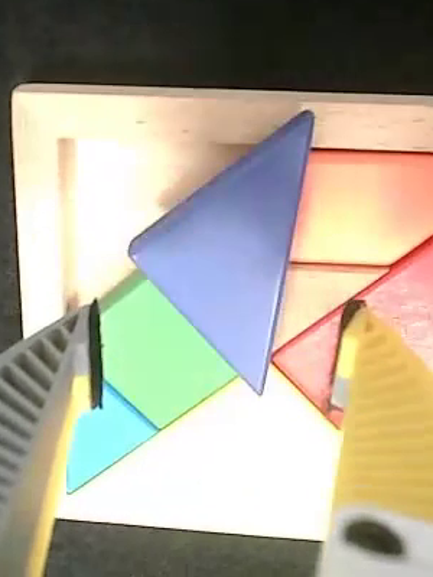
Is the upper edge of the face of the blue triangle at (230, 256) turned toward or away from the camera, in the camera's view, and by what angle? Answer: 23 deg toward.
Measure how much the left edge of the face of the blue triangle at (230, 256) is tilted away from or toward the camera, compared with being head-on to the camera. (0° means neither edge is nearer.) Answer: 1 deg toward.
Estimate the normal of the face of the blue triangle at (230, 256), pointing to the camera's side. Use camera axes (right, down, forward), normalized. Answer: x=-0.01, y=0.44, z=-0.90
